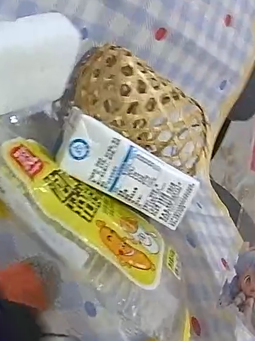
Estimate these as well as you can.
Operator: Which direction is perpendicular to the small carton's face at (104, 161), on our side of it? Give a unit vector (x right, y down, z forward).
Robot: (0.28, 0.19, -0.94)
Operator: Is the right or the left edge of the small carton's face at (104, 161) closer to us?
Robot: the left edge
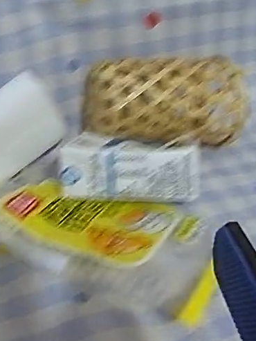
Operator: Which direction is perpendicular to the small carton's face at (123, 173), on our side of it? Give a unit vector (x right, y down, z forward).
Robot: (-0.14, 0.12, -0.98)
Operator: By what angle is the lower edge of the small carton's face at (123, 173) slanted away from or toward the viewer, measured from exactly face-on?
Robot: 8° away from the viewer
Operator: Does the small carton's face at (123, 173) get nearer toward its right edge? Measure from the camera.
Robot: yes
